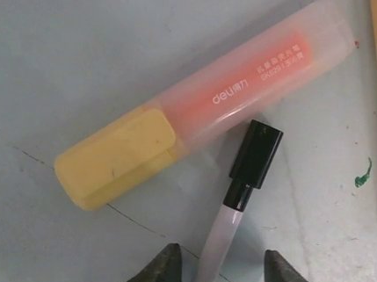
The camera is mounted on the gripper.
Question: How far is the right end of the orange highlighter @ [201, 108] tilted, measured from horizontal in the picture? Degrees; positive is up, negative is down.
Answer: 33

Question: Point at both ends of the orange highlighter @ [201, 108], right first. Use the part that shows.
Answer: [345, 17] and [67, 194]

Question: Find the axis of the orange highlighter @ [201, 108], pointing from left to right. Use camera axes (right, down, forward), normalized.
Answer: (0.84, -0.54, 0.04)

